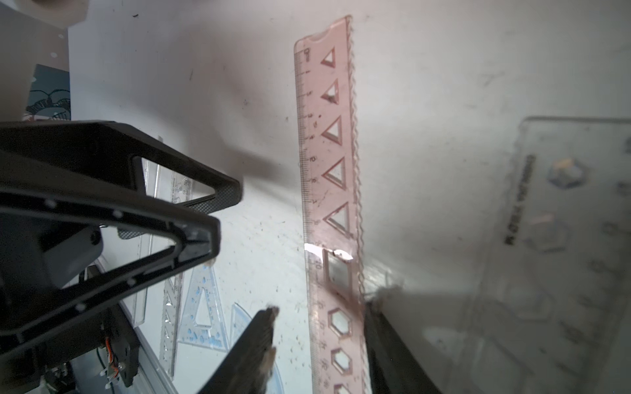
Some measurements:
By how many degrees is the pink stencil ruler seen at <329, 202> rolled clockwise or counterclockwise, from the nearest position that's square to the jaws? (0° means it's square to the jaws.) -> CCW by 5°
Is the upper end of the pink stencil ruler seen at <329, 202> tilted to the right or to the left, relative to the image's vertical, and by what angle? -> left by 4°
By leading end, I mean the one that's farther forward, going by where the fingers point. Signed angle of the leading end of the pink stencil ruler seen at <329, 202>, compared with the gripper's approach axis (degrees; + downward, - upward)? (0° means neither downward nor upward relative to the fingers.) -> -67
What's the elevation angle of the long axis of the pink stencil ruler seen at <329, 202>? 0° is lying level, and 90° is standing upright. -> 0°
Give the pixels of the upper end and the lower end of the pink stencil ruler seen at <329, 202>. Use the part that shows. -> <317, 20> and <342, 393>
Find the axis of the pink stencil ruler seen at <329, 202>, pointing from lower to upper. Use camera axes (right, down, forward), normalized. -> (-0.07, -1.00, -0.06)
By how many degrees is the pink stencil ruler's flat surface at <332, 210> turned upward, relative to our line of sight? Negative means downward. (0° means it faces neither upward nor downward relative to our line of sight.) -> -9
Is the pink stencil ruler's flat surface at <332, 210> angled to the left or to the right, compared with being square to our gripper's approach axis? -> left
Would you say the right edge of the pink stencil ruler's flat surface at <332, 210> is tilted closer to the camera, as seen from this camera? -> yes
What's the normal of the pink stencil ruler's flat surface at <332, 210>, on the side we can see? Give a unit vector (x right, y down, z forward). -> (-0.54, 0.09, -0.84)
